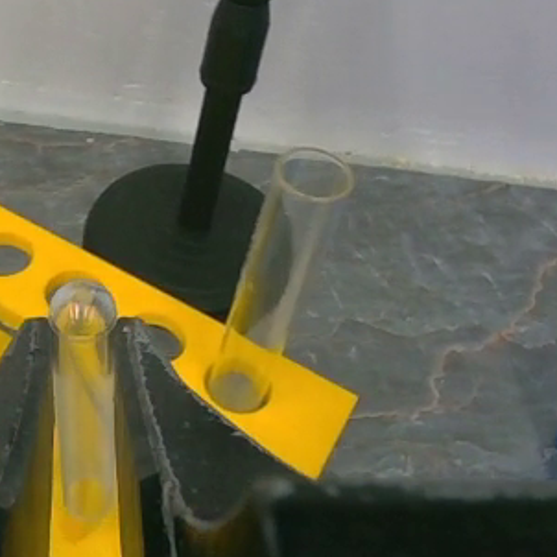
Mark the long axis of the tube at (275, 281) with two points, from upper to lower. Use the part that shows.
(324, 151) and (226, 409)
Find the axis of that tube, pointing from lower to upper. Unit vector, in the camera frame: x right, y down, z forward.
x=0.24, y=-0.62, z=-0.75
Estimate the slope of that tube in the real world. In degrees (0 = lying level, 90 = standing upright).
87 deg
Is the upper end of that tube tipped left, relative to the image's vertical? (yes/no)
no
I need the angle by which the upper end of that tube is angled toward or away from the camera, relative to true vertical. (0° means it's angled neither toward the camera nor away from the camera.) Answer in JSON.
{"direction": "toward", "degrees": 3}
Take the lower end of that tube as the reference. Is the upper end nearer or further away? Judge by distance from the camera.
nearer
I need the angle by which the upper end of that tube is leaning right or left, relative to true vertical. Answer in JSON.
{"direction": "none", "degrees": 0}
